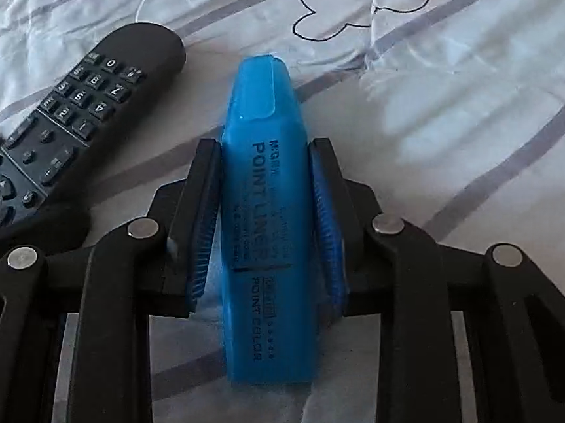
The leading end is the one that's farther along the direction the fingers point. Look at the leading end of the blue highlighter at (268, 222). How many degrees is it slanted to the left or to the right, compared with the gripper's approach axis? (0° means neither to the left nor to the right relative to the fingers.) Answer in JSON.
{"direction": "left", "degrees": 1}
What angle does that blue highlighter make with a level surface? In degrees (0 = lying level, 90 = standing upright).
5 degrees
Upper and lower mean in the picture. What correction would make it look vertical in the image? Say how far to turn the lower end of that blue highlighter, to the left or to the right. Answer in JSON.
{"turn": "left", "degrees": 1}
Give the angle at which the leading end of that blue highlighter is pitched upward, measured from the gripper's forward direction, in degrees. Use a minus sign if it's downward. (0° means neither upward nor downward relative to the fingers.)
35
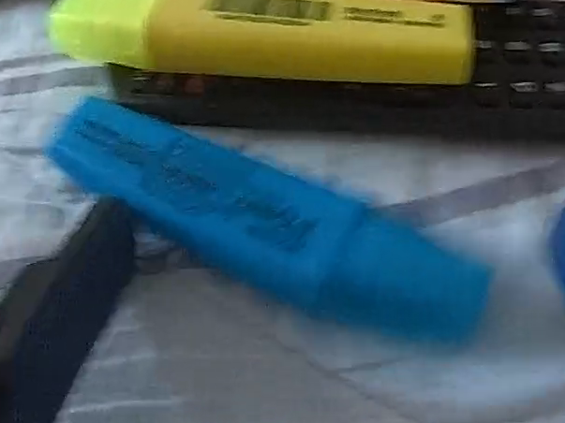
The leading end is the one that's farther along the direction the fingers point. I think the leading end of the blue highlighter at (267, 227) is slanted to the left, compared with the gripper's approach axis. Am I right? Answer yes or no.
yes
